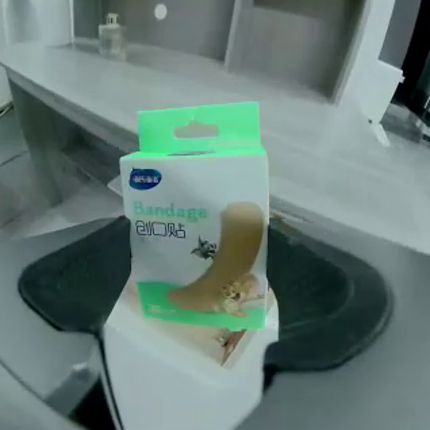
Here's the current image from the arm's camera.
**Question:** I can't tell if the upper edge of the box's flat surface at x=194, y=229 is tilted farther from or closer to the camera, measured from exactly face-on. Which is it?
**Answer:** Closer.

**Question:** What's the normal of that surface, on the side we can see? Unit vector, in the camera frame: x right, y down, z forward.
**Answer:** (-0.05, 0.41, -0.91)

